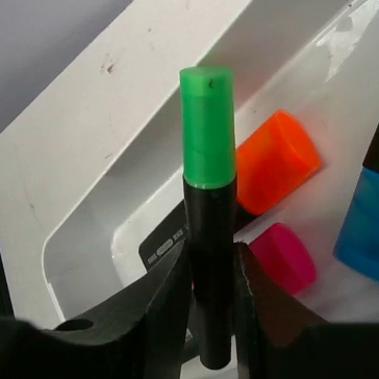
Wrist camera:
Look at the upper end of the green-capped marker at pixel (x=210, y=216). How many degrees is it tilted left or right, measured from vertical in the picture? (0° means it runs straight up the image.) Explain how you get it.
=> Ends: upper (x=206, y=67); lower (x=215, y=368)
Result: 2 degrees left
